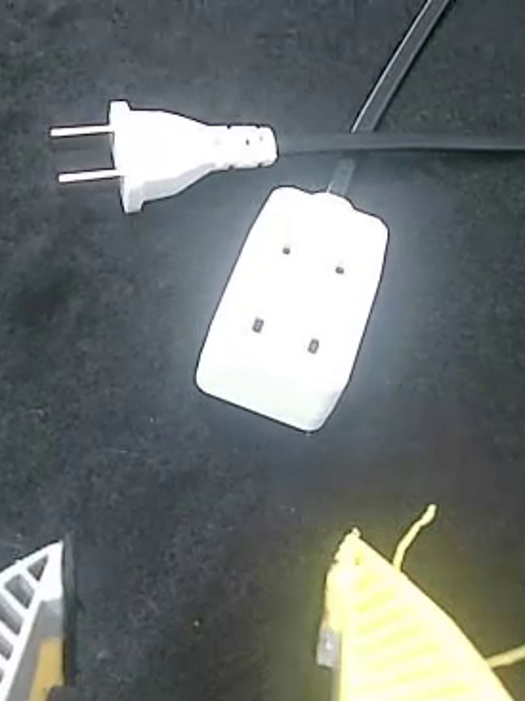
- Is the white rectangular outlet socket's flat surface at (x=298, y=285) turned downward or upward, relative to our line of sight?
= Upward.
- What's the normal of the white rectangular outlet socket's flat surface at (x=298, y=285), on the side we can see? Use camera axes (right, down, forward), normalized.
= x=0.20, y=-0.49, z=-0.85
